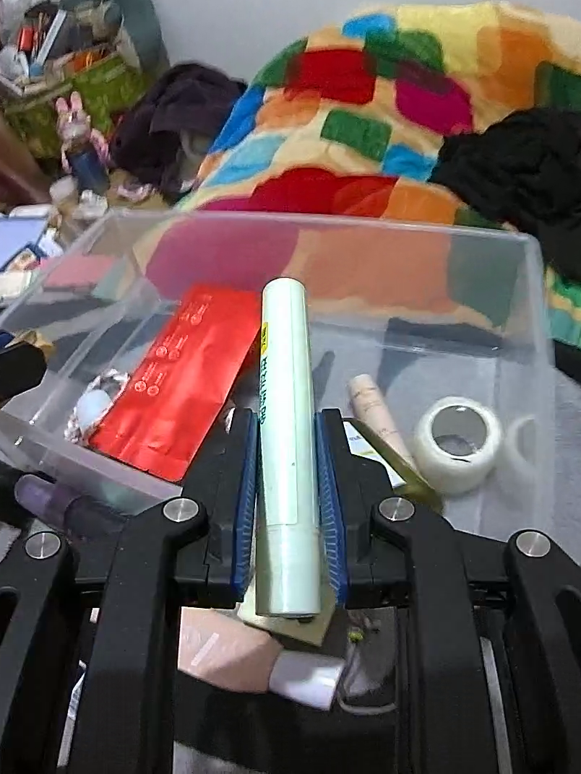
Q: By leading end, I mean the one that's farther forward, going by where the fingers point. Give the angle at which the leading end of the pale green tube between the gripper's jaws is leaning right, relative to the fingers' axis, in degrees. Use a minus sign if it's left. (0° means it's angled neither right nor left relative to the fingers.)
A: 0
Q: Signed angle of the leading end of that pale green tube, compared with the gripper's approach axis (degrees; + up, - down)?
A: 34
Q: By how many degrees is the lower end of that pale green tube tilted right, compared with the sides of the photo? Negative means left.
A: 1
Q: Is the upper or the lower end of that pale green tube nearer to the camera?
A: The lower end.
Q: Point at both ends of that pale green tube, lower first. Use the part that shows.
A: (x=289, y=619) and (x=285, y=278)
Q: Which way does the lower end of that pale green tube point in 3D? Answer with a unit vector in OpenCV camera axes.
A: [0.02, 0.85, -0.53]
